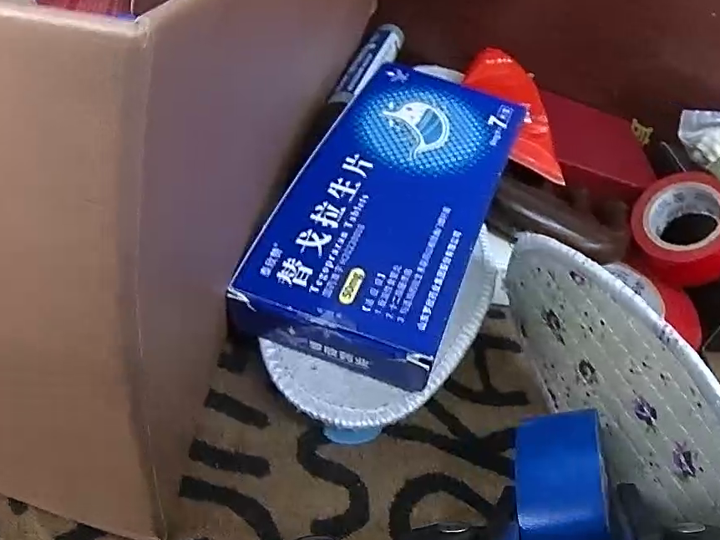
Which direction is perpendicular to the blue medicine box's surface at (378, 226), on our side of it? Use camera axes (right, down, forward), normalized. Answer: x=0.04, y=-0.60, z=-0.80
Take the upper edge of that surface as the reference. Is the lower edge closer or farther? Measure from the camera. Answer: closer
